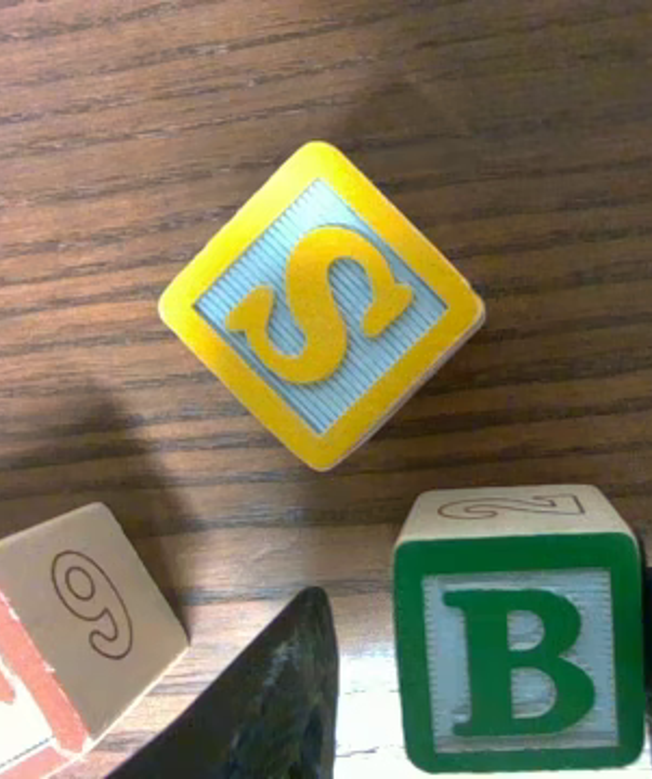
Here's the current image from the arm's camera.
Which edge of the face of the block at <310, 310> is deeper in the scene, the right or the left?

the left edge

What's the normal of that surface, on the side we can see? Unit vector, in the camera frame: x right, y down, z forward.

[-0.22, 0.10, -0.97]

